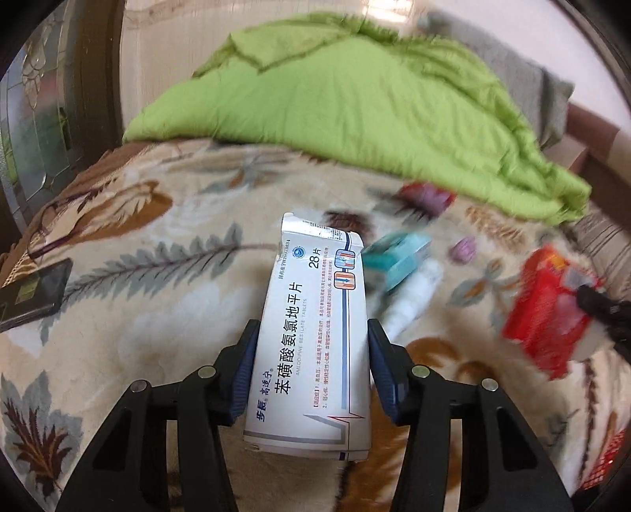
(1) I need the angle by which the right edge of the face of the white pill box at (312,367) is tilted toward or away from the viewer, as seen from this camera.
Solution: away by 5 degrees
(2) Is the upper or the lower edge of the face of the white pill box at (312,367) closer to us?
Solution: lower
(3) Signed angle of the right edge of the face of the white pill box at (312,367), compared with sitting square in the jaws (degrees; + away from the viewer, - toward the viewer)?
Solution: 4
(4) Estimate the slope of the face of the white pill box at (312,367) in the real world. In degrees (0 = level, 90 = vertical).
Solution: 4 degrees
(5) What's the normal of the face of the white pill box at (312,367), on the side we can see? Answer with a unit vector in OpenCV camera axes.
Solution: [0.09, -0.69, -0.71]
